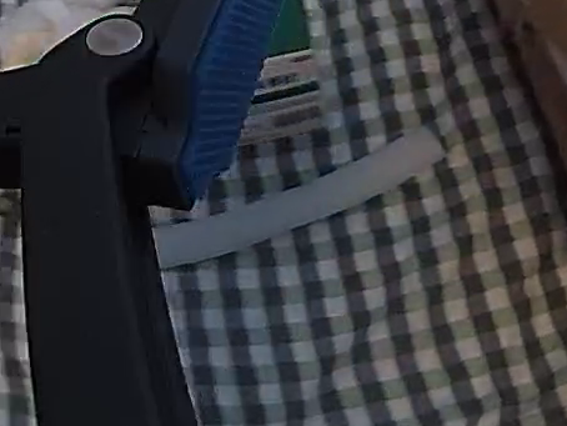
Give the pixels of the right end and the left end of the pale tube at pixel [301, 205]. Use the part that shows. [441, 144] and [157, 255]
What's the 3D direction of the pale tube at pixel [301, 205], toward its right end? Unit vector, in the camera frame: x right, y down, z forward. [0.91, -0.40, -0.02]
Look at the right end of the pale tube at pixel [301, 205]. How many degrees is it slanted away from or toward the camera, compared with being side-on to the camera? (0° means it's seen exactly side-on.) 0°
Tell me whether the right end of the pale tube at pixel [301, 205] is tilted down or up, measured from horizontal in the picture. up
